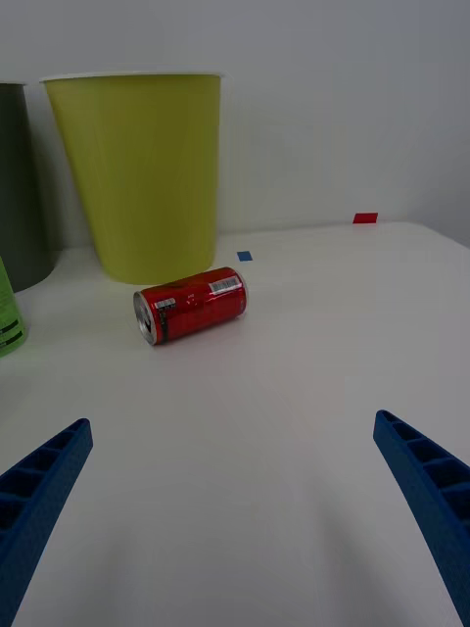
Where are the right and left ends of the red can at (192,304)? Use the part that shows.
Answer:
(246,287) and (138,322)
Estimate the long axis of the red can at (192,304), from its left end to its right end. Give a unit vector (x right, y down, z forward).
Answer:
x=0.83, y=-0.30, z=0.46
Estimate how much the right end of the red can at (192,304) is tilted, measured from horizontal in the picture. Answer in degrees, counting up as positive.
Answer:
18
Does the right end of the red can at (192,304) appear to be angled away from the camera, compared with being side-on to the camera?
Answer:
yes
